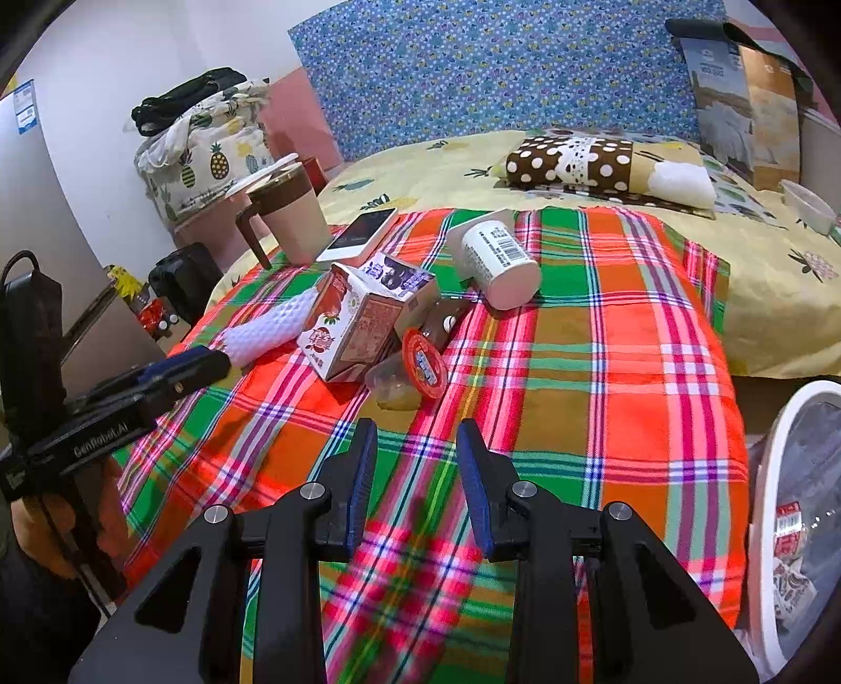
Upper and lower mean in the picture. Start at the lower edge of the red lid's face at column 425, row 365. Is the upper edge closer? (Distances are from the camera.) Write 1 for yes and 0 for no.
0
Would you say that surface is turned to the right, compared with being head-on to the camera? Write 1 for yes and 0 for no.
1
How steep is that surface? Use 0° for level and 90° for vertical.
70 degrees
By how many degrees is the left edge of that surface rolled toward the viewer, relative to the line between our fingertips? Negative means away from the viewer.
53
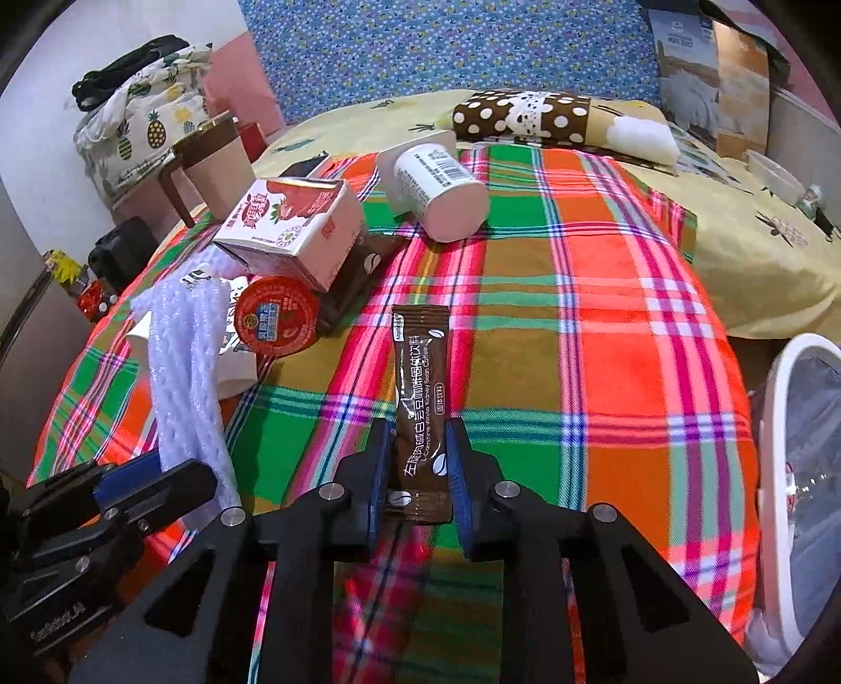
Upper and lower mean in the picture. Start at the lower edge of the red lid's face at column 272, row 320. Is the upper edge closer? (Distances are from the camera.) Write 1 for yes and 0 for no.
1
